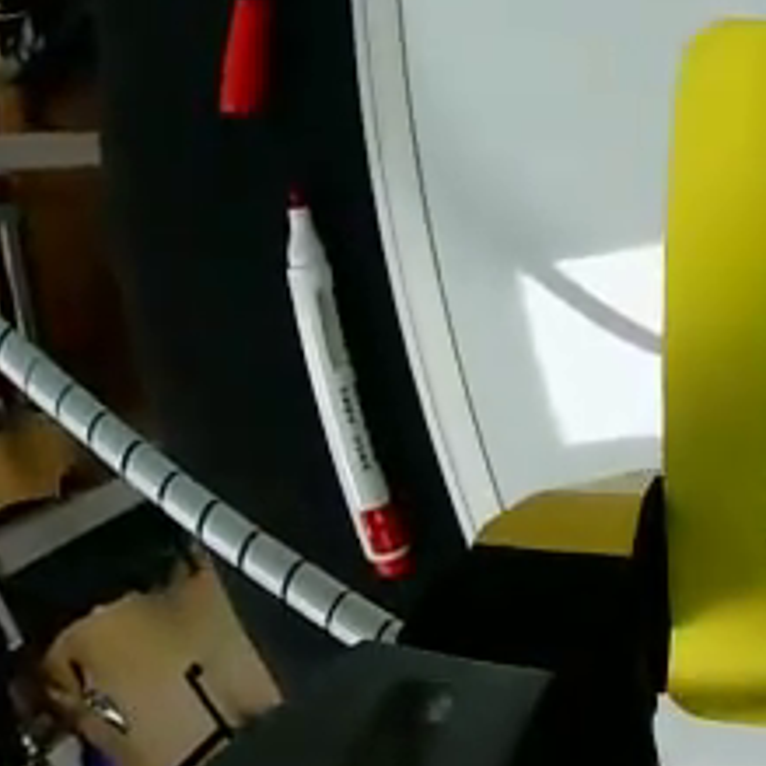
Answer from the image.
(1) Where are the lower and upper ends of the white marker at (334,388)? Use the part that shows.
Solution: (398,576) and (293,193)
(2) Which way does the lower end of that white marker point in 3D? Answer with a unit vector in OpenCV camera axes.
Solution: (0.23, 0.95, 0.22)
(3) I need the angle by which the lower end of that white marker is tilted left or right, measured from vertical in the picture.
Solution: Right by 15°.
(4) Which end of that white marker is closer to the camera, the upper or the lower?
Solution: Upper.
